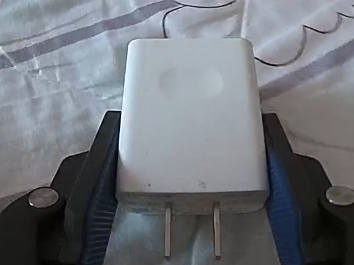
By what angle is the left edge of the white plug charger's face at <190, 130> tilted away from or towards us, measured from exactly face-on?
Towards us by 2°
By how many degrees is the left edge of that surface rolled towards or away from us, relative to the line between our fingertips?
Towards us by 2°
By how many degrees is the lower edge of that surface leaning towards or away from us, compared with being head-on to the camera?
Towards us by 22°
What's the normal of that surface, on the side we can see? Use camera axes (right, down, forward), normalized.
[0.01, -0.37, -0.93]
